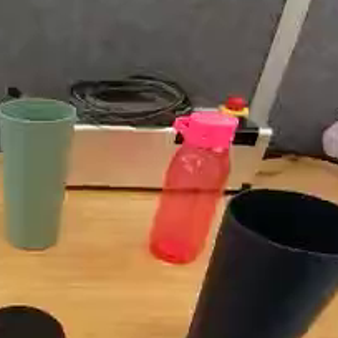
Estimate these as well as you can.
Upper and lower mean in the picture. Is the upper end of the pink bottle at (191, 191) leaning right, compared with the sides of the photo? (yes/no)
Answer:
yes
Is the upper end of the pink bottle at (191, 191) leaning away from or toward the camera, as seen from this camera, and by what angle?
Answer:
toward the camera by 19°
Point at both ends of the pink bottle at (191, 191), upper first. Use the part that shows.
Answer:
(213, 111) and (172, 262)
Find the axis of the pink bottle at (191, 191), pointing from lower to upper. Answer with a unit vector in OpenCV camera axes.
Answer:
(0.17, -0.94, -0.28)
